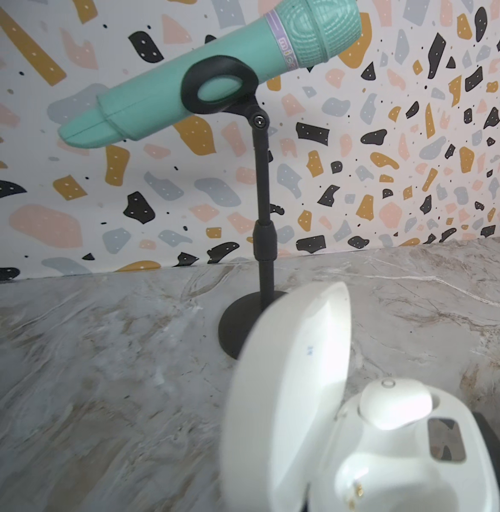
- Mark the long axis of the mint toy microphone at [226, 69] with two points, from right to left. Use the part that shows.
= [358, 10] and [65, 142]
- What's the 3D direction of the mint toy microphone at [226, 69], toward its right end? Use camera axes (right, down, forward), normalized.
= (0.83, -0.46, -0.33)
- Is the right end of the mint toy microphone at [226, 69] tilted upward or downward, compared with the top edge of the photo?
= up
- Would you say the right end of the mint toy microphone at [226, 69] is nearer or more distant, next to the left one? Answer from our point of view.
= nearer
